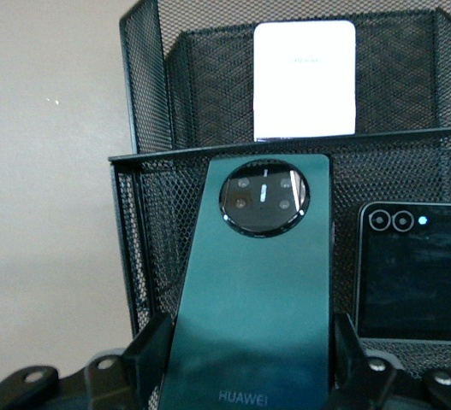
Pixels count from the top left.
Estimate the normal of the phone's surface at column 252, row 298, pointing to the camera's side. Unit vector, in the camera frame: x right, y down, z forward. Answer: [-0.25, -0.38, -0.89]
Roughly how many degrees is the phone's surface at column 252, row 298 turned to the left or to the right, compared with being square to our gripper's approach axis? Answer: Left by 7°
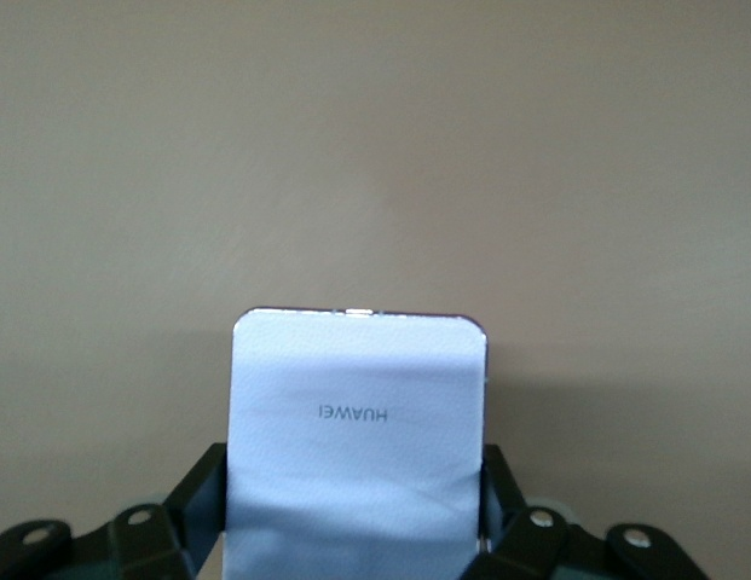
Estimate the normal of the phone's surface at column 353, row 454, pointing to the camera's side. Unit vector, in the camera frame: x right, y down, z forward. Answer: [-0.06, -0.05, -1.00]
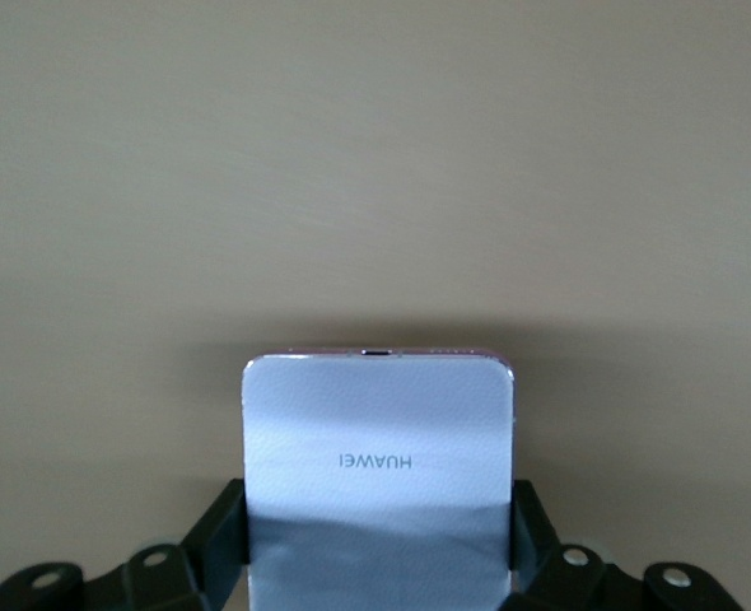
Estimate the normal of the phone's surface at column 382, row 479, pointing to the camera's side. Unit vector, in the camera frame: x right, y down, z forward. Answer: [-0.10, 0.07, -0.99]
